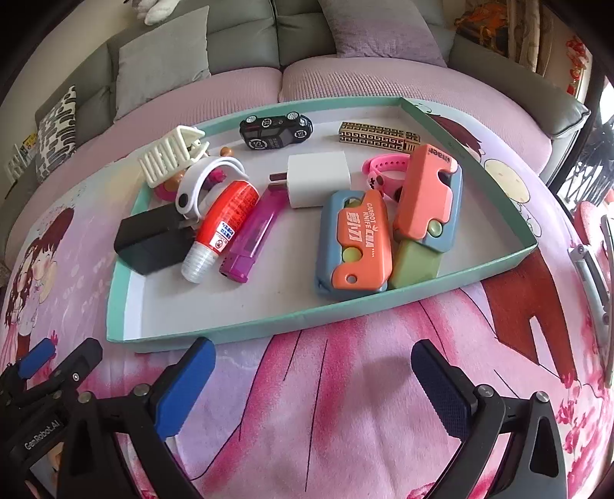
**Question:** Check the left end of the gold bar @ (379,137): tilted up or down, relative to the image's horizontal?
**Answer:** up

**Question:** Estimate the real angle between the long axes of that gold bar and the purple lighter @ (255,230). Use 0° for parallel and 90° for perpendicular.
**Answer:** 90°

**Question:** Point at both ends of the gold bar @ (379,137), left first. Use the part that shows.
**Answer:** (338,130) and (420,146)

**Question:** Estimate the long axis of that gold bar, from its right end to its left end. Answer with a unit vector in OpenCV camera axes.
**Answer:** (-0.94, -0.23, 0.27)

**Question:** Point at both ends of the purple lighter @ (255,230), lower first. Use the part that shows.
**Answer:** (230,279) and (283,183)

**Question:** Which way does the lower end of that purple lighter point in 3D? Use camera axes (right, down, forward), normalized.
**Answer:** (-0.33, 0.82, -0.47)

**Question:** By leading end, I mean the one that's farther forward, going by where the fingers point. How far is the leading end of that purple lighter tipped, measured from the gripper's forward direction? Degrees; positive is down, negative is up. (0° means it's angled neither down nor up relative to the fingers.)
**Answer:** -50

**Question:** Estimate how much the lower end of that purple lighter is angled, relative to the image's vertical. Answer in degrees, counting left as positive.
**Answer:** 29

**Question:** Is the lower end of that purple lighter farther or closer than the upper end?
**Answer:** closer

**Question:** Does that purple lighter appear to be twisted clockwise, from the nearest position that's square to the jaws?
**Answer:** yes

